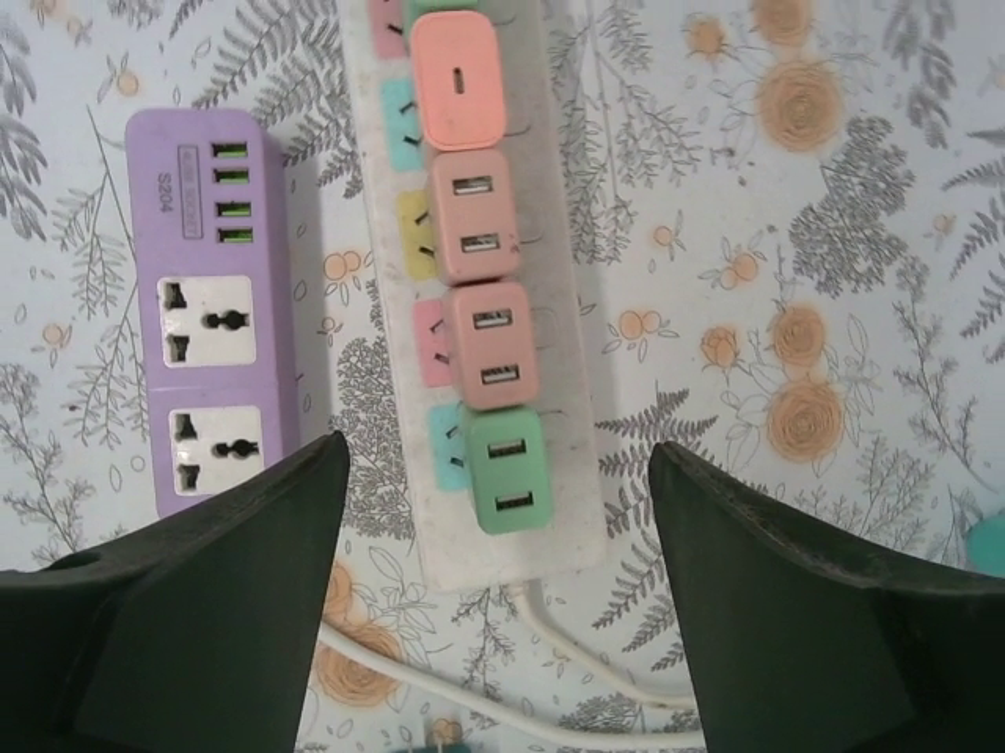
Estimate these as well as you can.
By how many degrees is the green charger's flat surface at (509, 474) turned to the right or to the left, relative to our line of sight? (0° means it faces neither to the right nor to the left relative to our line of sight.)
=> 9 degrees right.
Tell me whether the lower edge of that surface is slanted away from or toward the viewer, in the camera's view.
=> Away.
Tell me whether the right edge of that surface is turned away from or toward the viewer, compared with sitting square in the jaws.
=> Away.
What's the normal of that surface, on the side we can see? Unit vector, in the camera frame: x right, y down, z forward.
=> x=0.13, y=0.12, z=-0.98
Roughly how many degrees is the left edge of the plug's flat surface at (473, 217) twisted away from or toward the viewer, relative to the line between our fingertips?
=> 6 degrees toward.
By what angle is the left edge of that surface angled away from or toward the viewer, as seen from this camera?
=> 3 degrees toward.
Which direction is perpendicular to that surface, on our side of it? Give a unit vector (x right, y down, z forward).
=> x=0.09, y=0.07, z=-0.99
